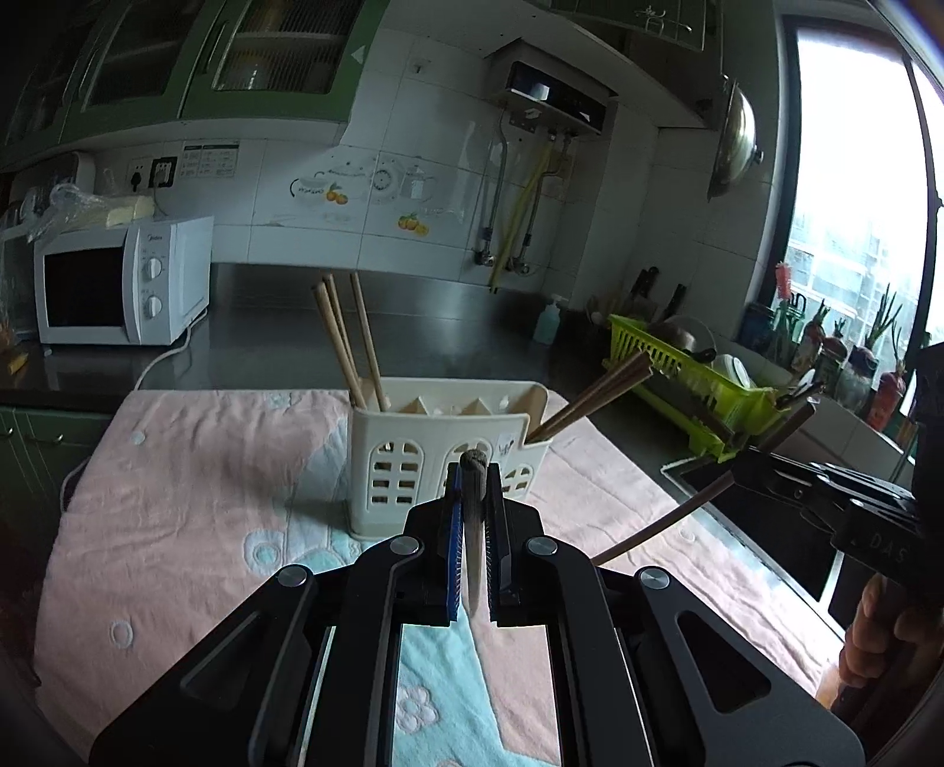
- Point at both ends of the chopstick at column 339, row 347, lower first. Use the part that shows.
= column 363, row 409 and column 318, row 285
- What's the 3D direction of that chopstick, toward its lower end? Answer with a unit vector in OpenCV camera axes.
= [0.13, 0.79, 0.60]
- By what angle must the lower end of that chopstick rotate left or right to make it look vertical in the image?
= turn it left by 20°
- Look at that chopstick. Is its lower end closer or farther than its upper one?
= farther
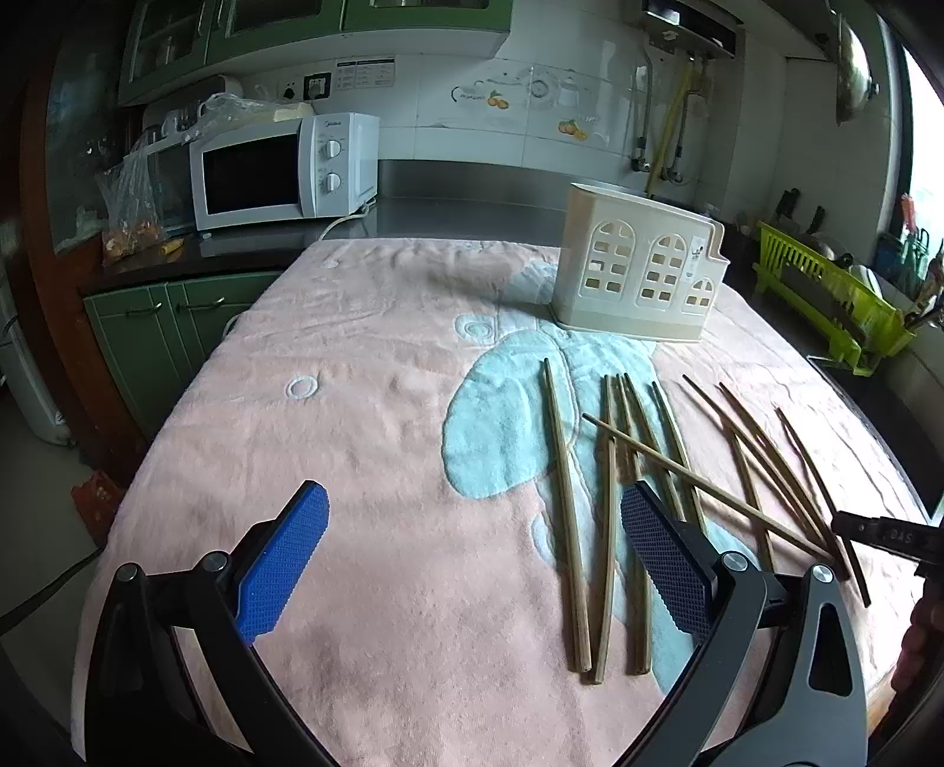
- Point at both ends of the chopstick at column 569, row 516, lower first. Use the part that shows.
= column 582, row 672 and column 545, row 357
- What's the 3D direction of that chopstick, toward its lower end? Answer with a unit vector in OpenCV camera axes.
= [-0.06, 0.63, -0.78]
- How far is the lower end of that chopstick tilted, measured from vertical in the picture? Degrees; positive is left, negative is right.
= -7
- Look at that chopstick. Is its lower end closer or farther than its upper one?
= closer
